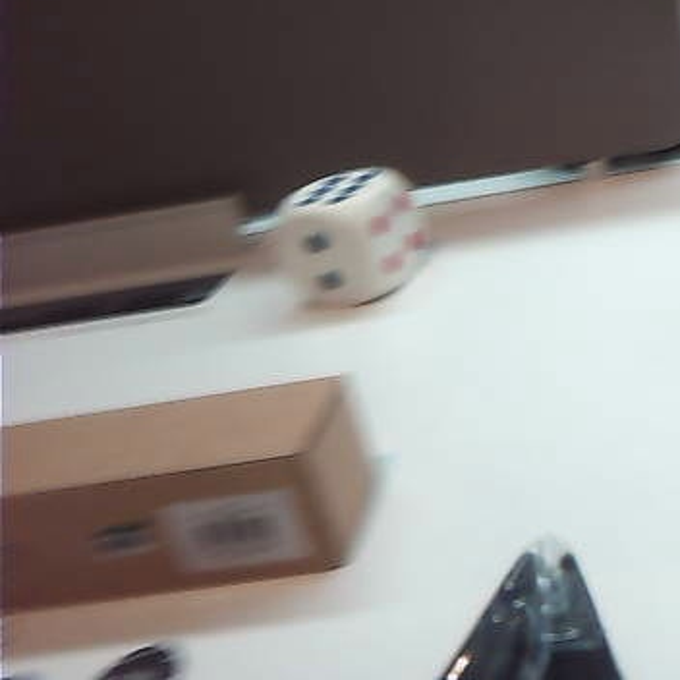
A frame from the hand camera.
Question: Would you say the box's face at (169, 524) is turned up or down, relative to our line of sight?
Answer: Down.

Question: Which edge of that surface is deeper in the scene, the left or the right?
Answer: Left.

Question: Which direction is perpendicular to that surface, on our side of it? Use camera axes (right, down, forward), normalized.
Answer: (-0.29, 0.48, -0.83)

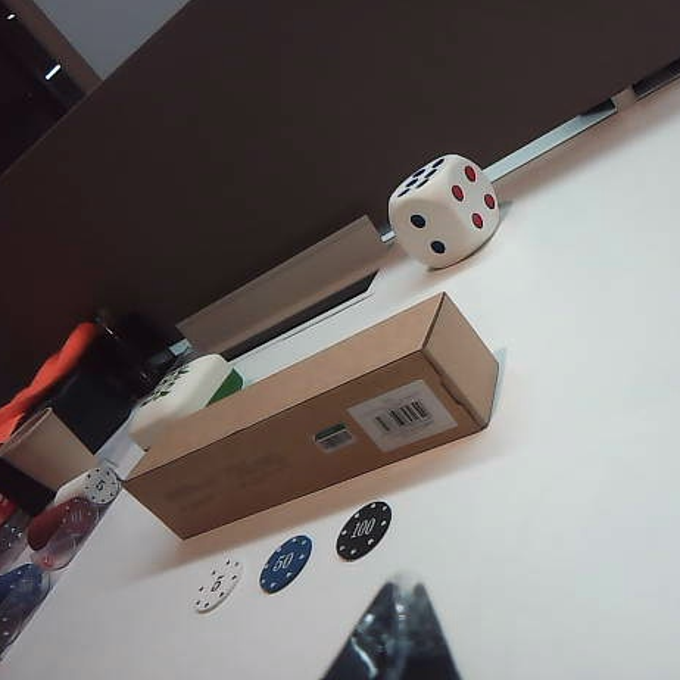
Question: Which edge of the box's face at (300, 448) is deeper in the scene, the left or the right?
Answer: Left.

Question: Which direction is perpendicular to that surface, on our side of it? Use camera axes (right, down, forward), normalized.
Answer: (-0.35, 0.55, -0.76)

